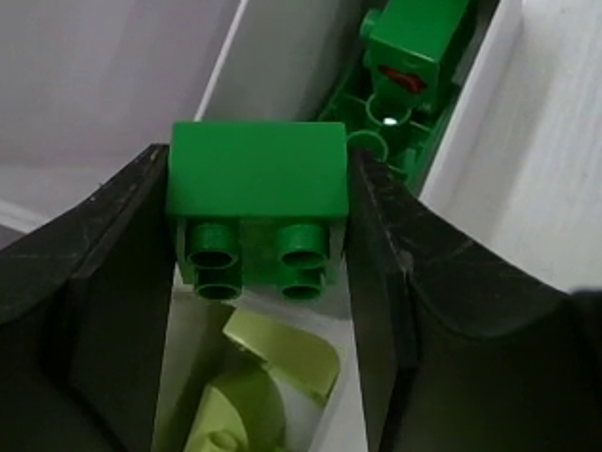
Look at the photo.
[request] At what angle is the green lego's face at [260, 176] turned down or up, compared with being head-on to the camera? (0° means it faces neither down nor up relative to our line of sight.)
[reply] up by 26 deg
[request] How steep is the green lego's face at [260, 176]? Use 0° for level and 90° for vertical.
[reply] 34 deg
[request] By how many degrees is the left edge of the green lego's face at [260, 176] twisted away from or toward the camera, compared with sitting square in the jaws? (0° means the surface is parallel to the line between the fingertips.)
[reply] 0 deg
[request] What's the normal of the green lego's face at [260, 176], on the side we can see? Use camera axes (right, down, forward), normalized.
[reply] x=0.01, y=-0.38, z=-0.92
